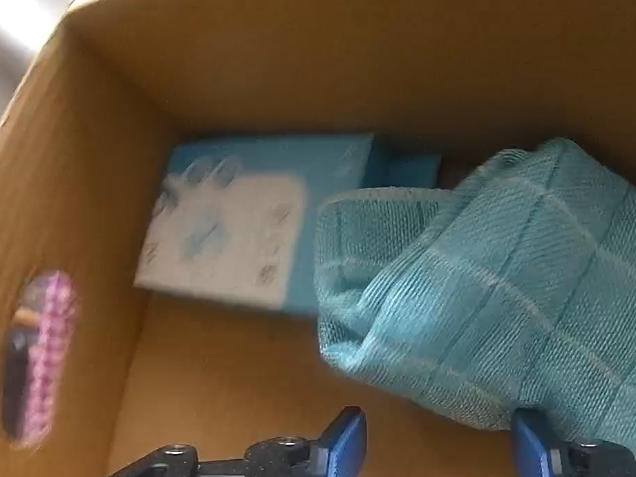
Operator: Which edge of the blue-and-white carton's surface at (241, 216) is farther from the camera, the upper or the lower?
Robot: The upper edge.
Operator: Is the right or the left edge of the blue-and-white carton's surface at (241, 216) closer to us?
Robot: The right edge.
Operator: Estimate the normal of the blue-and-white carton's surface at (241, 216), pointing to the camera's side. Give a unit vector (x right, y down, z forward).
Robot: [-0.47, -0.31, -0.83]
